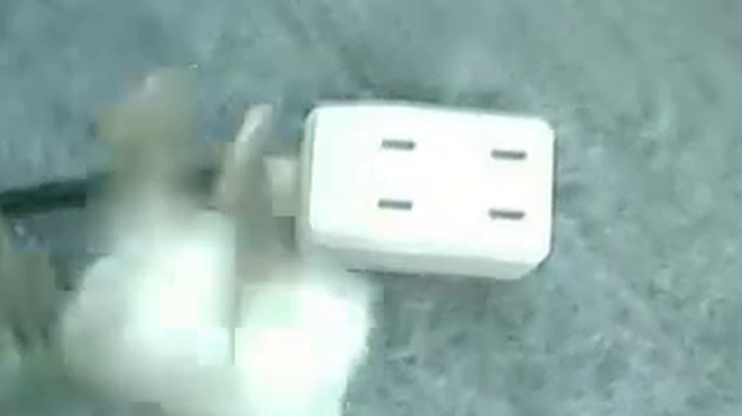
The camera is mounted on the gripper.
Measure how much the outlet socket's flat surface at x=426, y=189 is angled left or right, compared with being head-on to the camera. 10° right
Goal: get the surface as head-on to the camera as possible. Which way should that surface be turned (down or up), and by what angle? Turn it 20° down
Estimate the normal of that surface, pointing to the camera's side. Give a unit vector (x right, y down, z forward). [0.12, -0.32, -0.94]
